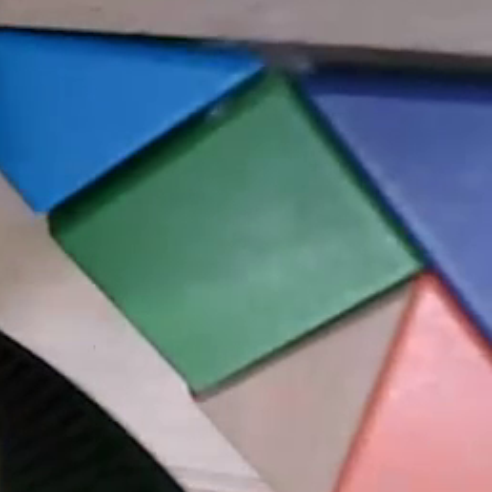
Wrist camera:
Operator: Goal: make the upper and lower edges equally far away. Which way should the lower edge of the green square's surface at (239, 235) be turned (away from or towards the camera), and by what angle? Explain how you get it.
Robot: Normal (right, down, forward): [0.20, 0.48, -0.86]
Result: Turn it towards the camera by 29°
